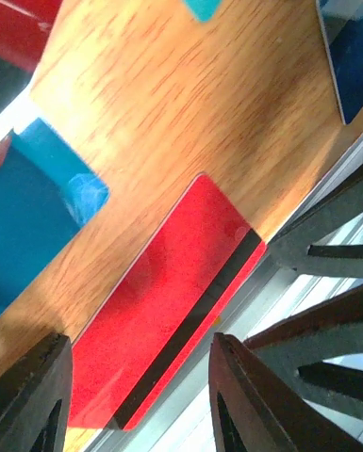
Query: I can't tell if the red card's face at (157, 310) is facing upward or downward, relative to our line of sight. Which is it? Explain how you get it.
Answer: Normal (right, down, forward): (0.65, 0.43, -0.63)
Result: Down.
